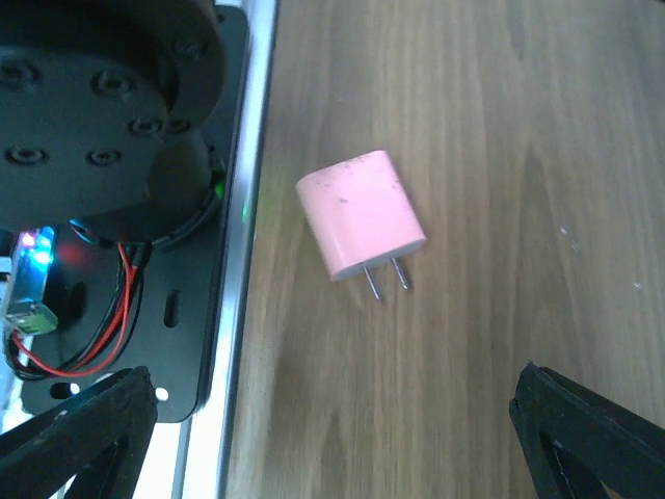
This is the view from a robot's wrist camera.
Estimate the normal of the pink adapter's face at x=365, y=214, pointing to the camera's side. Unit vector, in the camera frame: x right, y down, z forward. (0.01, -0.24, -0.97)
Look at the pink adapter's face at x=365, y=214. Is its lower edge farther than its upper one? No
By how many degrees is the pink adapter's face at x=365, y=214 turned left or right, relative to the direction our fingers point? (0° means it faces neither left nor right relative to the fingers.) 2° right
